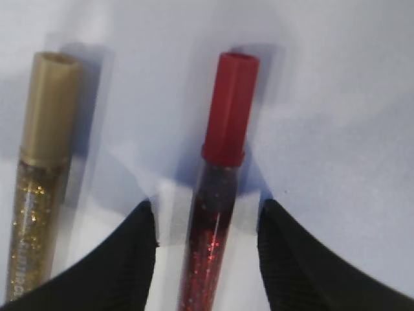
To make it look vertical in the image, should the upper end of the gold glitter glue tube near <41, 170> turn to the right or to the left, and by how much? Turn it 8 degrees left.
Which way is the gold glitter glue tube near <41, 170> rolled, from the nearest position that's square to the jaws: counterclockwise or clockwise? CW.
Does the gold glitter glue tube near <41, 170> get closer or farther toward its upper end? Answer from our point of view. Closer.
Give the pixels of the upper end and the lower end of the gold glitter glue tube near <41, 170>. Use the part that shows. <58, 53> and <24, 300>
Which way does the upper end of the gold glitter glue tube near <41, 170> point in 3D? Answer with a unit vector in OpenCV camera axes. (0.31, -0.86, -0.41)
